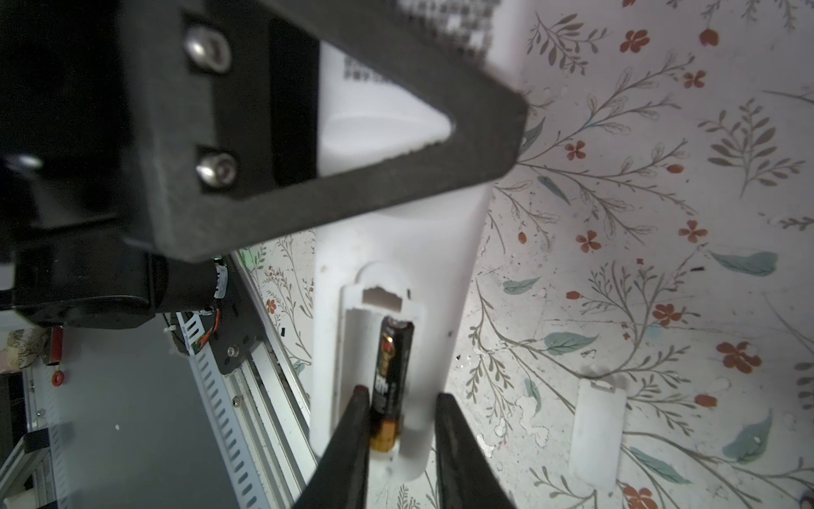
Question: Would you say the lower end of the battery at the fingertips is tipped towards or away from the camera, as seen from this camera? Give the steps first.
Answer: Ends: lower (380,451); upper (399,318)
Axis, upper to lower (right, down, forward): (-0.15, 0.96, 0.24)
Result: Away

